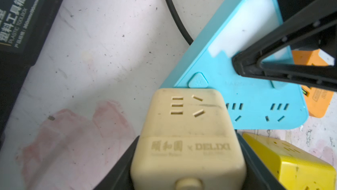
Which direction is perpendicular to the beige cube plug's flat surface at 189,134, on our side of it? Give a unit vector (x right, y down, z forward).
[-0.06, -0.77, -0.64]

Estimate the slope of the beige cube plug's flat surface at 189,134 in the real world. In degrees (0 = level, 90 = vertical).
56 deg

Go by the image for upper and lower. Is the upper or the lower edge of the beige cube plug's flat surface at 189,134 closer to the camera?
The lower edge

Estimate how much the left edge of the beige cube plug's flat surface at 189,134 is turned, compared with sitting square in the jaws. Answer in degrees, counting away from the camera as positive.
-1

